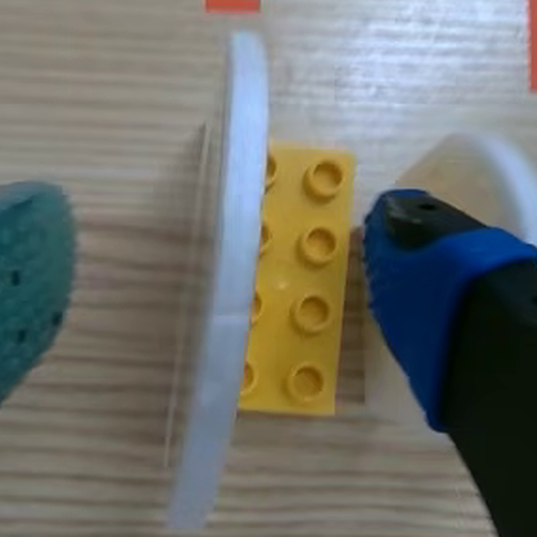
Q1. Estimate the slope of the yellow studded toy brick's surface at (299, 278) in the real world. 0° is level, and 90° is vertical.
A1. 1 degree

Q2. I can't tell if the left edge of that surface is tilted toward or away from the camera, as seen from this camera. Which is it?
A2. Toward the camera

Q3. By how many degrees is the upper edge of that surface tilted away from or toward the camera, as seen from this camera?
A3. Away from the camera by 4 degrees

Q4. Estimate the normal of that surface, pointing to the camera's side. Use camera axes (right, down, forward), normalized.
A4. x=0.11, y=-0.08, z=-0.99

